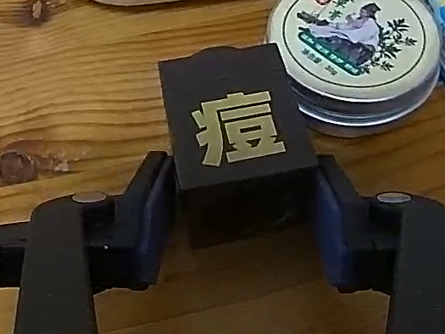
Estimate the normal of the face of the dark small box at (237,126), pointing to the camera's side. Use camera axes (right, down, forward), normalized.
(-0.06, -0.51, -0.86)
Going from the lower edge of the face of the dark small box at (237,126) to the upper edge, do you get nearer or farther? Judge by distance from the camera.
Farther
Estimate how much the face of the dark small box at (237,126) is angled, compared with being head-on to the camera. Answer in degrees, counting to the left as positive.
3
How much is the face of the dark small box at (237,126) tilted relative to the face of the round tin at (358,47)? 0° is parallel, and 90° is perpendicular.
2 deg
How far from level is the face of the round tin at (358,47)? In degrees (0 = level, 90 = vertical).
1 deg
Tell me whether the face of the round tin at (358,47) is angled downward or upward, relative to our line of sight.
Up
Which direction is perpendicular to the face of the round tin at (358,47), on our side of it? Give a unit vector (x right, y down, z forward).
(-0.04, -0.51, -0.86)
